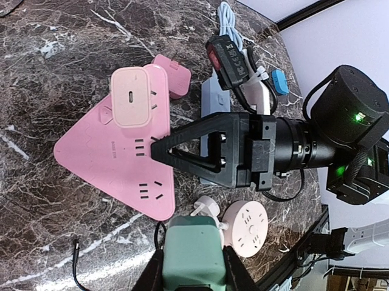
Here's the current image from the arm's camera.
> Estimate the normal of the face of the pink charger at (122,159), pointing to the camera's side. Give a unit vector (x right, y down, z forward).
(0.20, 0.13, -0.97)
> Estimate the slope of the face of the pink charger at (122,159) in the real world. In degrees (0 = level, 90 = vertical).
31°.
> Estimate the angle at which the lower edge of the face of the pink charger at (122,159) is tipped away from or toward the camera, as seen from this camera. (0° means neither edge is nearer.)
12° away from the camera.
